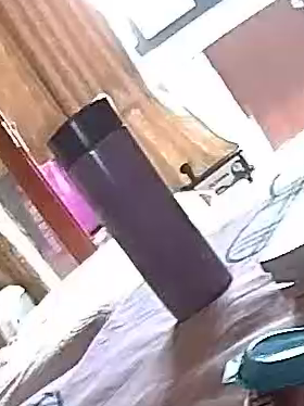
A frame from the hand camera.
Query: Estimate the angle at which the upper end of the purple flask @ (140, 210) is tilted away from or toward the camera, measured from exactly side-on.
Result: toward by 1 deg
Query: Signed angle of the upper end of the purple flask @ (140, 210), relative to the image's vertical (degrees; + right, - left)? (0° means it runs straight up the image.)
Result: -36
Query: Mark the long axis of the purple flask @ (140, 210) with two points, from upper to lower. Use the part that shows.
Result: (74, 114) and (210, 304)
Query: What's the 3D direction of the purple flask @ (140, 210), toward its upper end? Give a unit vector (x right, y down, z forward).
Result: [-0.61, -0.79, -0.02]
